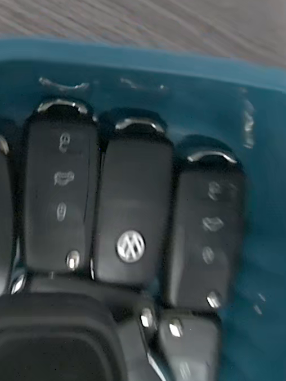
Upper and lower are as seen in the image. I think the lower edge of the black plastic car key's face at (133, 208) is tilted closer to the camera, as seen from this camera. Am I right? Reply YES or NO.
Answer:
NO
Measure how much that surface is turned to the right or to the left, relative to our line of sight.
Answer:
22° right
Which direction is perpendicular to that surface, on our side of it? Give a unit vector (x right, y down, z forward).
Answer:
[0.40, 0.13, -0.91]
